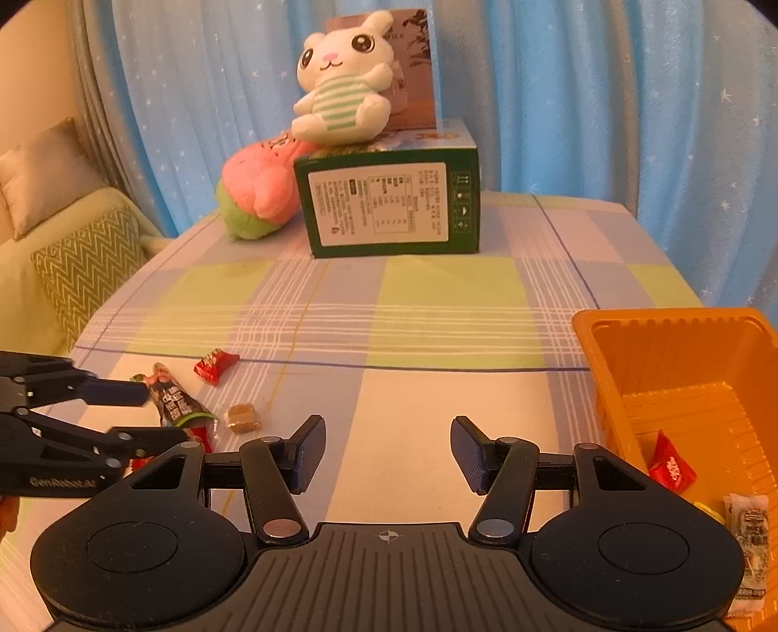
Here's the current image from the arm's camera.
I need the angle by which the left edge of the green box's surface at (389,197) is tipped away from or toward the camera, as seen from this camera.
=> Away by 8°.
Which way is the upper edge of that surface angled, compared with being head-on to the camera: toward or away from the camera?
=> Toward.
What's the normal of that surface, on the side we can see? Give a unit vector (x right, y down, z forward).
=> (-0.13, 0.58, -0.80)
